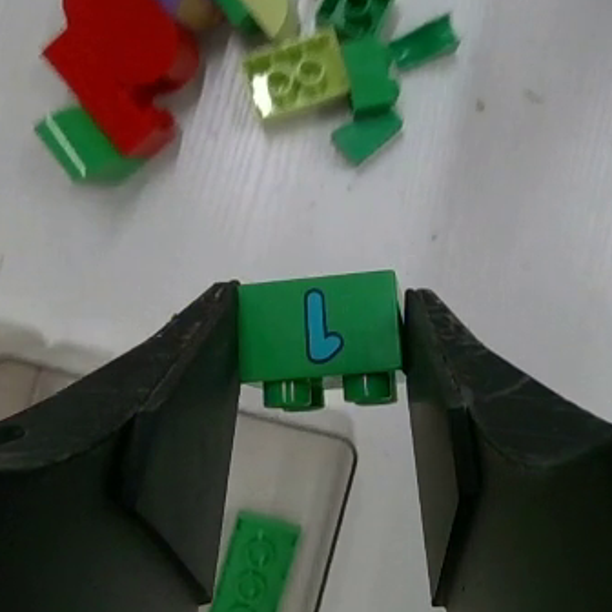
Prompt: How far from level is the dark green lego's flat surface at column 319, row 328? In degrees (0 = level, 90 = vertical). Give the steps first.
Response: Normal (right, down, forward): [-0.20, -0.17, -0.96]
Up: [-0.03, 0.04, -1.00]
Result: 16 degrees.

